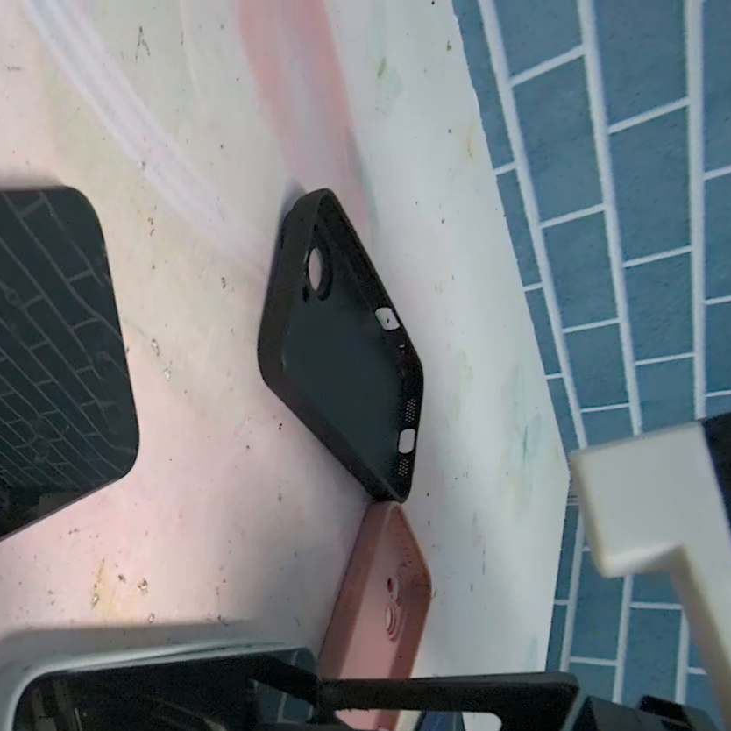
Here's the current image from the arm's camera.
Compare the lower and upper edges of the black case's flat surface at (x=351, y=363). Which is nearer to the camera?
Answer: Lower.
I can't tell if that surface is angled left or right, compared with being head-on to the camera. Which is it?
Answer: Right.
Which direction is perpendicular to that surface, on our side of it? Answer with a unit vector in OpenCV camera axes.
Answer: x=0.94, y=-0.11, z=-0.32
